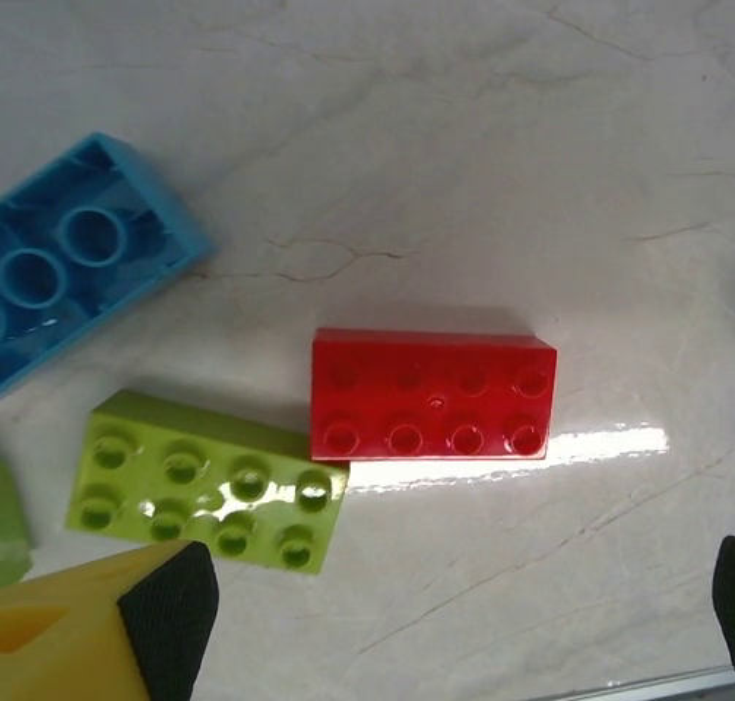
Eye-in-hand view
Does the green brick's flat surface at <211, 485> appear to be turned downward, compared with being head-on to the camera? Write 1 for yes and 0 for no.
1

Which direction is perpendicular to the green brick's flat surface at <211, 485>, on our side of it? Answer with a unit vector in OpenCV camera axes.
x=0.05, y=0.17, z=-0.98

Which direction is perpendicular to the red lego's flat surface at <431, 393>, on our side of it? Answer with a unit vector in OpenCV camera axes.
x=0.04, y=0.20, z=-0.98

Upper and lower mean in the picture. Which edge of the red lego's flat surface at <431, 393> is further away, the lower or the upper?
The lower edge

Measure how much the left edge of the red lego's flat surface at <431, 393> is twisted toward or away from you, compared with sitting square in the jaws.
Toward me by 11°

